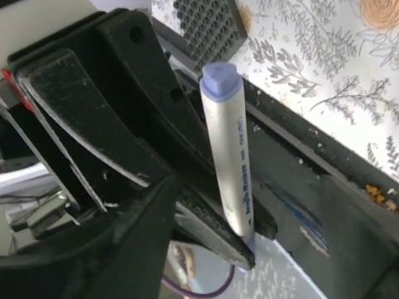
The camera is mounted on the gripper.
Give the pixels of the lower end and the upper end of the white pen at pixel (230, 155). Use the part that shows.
(242, 250) and (219, 62)
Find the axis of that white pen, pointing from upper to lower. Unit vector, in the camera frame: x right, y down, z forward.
[0.14, 0.68, 0.72]
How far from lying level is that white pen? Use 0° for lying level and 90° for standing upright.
13°.
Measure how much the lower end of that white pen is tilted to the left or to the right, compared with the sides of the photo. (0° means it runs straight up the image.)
7° right.
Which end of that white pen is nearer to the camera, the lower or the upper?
Upper.
